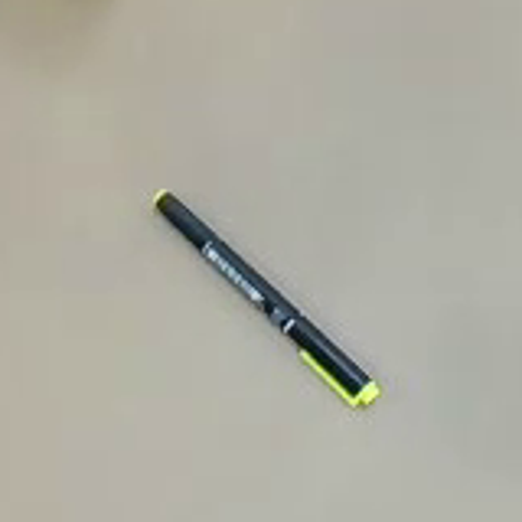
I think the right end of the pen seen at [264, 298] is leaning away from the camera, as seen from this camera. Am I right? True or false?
false
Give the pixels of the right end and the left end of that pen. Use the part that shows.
[372, 401] and [157, 195]
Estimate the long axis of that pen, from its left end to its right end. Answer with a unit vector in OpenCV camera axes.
[0.71, 0.67, -0.23]
